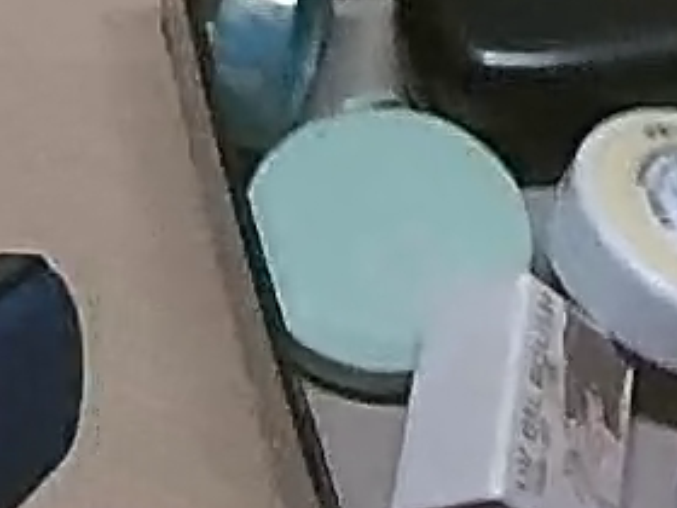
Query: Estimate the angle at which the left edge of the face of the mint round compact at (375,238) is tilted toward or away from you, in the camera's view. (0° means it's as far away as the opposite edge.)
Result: toward by 4 degrees
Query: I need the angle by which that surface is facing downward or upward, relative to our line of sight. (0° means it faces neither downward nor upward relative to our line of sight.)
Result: up by 27 degrees
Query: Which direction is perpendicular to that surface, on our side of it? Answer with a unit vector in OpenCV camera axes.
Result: (0.04, -0.44, -0.90)
